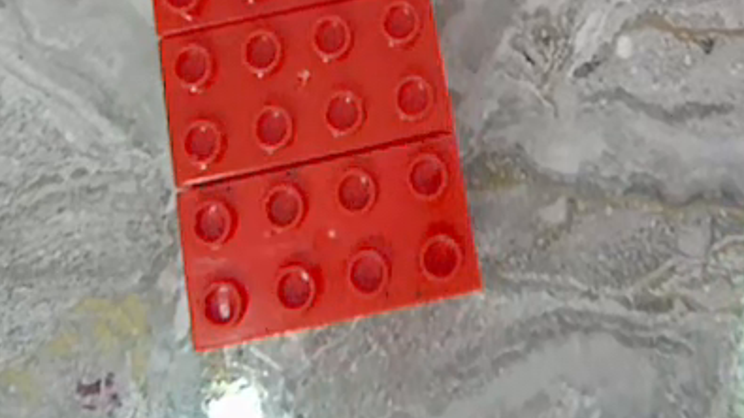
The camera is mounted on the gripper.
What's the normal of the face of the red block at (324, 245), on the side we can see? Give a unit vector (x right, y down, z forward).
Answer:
x=-0.07, y=-0.05, z=-1.00
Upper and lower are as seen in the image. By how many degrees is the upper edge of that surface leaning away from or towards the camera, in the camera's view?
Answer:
away by 2°
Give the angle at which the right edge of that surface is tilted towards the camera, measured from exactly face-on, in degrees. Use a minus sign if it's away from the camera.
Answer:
6
